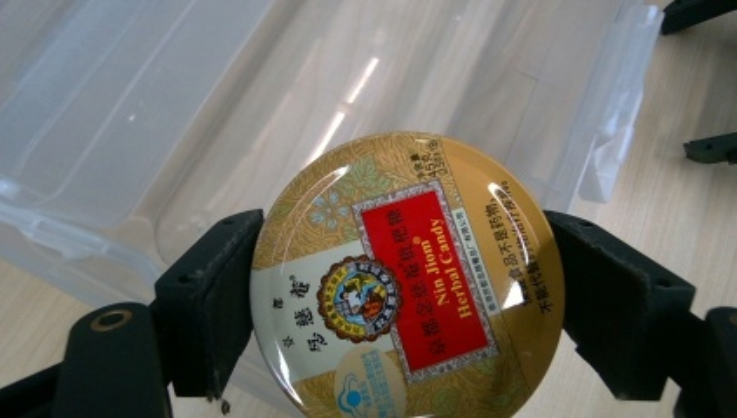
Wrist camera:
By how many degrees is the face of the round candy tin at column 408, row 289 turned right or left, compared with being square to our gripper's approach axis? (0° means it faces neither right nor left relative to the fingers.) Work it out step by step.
Normal (right, down, forward): x=0.03, y=-0.11, z=-0.99
Fingers: x=0.00, y=-0.30, z=0.95
Result: Right by 2°

